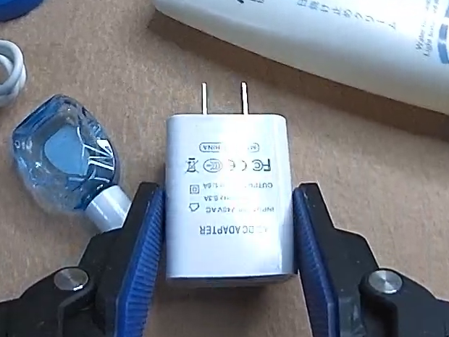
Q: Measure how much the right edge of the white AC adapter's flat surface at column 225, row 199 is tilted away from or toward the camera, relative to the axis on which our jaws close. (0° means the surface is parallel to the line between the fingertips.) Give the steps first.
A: Normal (right, down, forward): [0.03, -0.32, -0.95]
Line between the fingertips: [1.00, 0.00, 0.00]
Result: 2 deg away
